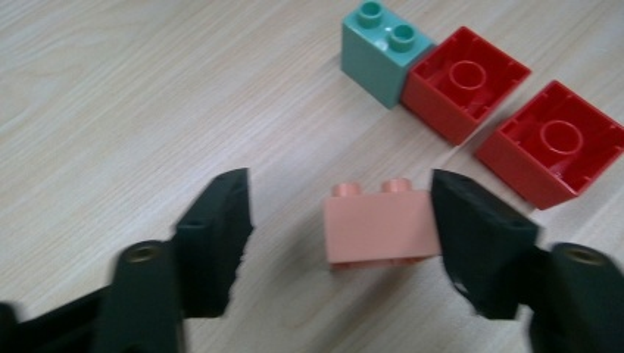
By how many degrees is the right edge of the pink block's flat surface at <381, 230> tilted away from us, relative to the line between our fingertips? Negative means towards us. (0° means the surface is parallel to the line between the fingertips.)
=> 3
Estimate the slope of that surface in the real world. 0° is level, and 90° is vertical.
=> 8°
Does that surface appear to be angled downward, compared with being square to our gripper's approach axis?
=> no
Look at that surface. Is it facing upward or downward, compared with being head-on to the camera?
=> up
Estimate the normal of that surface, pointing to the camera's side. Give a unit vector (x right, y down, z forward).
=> (0.05, -0.33, -0.94)
